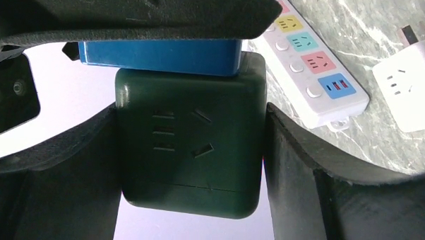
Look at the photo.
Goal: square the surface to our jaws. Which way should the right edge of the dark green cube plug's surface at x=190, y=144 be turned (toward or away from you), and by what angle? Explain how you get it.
Normal (right, down, forward): x=-0.11, y=0.38, z=-0.92
Line between the fingertips: x=1.00, y=0.01, z=0.00
Result: turn it away from me by 6°
